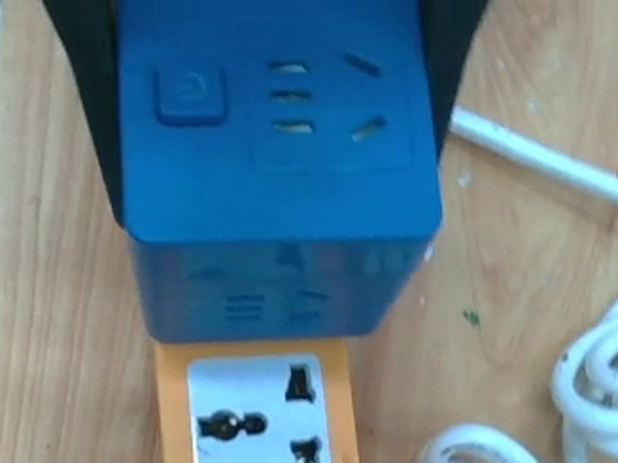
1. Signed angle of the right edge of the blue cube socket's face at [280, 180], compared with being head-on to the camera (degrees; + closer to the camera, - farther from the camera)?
-8
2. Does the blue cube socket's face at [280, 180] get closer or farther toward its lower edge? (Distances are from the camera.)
closer
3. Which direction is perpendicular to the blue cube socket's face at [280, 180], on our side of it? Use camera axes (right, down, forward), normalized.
(0.15, -0.44, -0.89)
